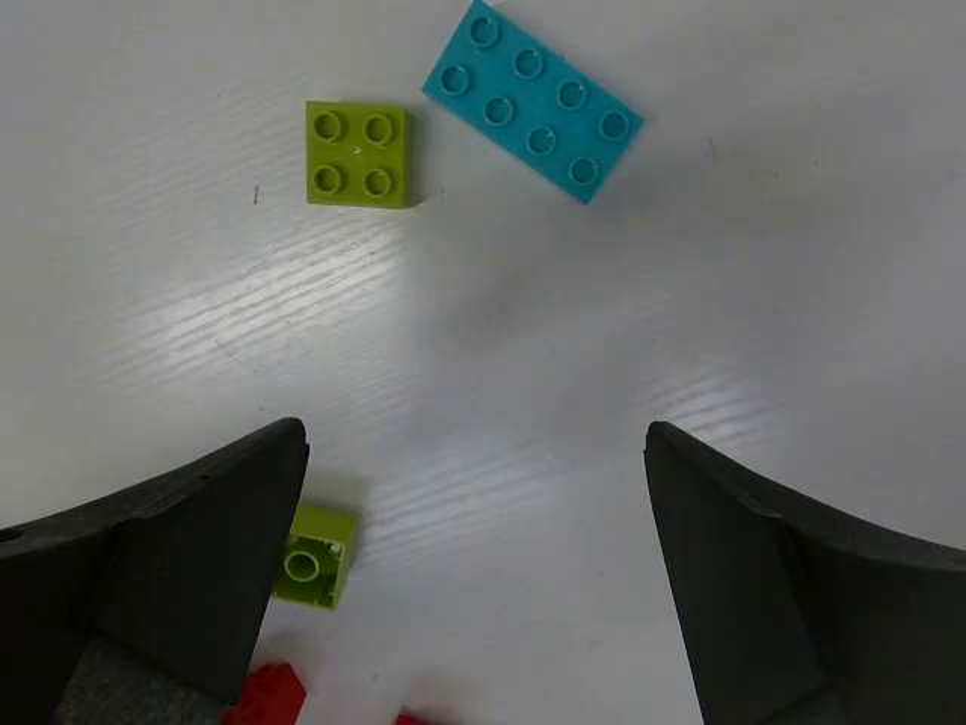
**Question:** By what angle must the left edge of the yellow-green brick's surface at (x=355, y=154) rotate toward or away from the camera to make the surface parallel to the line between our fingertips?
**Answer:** turn it toward the camera by 2°

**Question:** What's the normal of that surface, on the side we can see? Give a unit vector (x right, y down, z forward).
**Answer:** x=-0.06, y=0.30, z=-0.95

